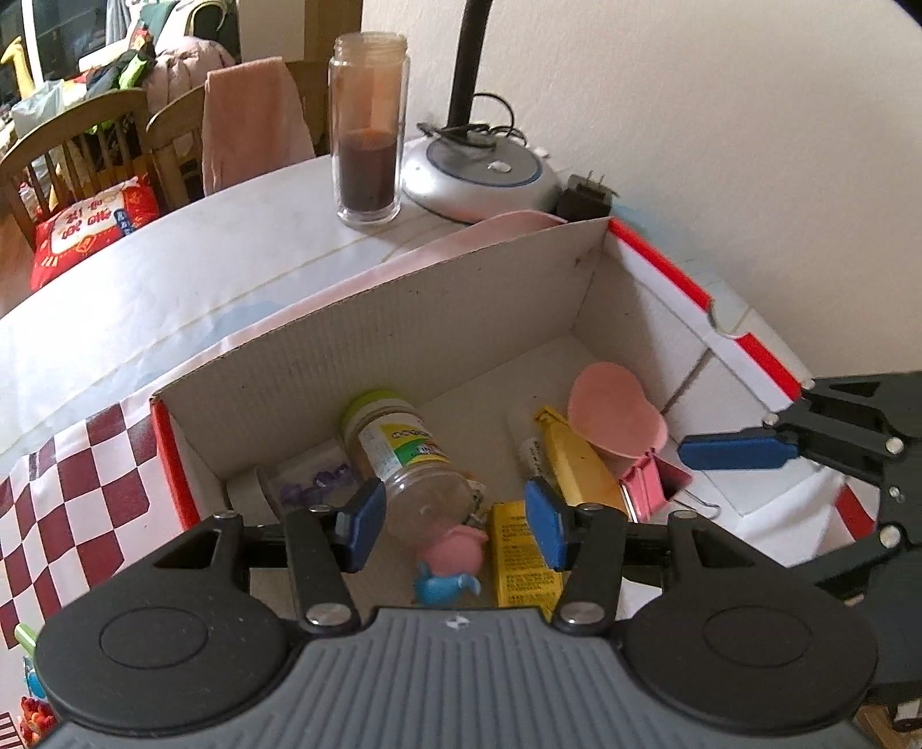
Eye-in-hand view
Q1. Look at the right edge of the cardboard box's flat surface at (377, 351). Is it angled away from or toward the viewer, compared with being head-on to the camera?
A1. away

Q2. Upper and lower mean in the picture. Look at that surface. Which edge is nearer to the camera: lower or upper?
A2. upper

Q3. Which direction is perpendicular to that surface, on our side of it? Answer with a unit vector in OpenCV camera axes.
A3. [0.59, 0.61, -0.53]

